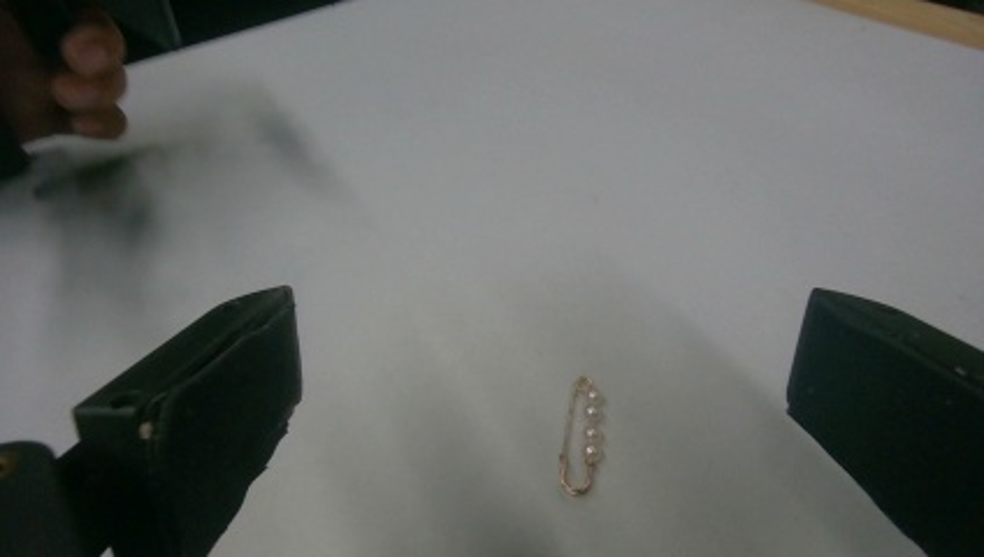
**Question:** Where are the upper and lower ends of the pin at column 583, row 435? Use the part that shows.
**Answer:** column 591, row 378 and column 574, row 496

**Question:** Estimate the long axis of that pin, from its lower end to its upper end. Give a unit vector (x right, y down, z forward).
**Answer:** x=0.24, y=-0.75, z=0.62

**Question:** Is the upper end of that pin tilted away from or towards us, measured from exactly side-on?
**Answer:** away

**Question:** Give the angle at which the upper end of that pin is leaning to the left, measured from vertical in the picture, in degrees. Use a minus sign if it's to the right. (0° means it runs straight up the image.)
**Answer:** -8

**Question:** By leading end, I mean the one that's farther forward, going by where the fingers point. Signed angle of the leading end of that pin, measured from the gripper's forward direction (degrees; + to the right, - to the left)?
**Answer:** 16

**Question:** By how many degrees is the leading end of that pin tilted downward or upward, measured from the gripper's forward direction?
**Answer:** 32 degrees up

